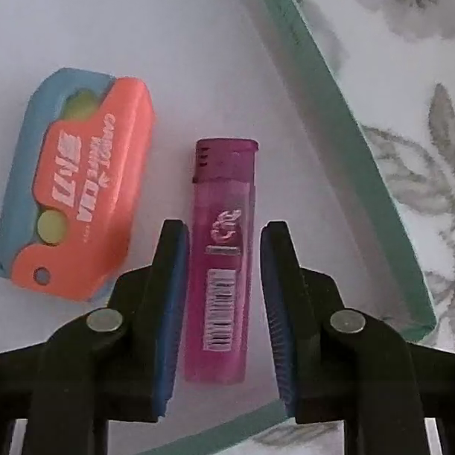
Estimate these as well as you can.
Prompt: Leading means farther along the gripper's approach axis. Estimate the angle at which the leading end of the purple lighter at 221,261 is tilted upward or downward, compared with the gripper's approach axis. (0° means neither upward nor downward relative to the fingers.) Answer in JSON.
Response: {"direction": "up", "degrees": 59}

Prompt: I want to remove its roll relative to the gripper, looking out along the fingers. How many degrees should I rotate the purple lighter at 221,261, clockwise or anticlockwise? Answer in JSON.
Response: {"turn": "anticlockwise", "degrees": 2}

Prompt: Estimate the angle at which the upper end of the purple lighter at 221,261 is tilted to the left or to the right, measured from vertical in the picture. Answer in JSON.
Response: {"direction": "right", "degrees": 2}

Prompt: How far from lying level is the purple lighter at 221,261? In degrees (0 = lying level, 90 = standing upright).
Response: 1 degree

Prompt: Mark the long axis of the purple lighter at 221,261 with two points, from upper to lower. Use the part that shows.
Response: 225,138 and 216,383

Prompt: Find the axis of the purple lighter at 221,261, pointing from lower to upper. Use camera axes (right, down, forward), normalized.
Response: [0.03, -1.00, 0.04]

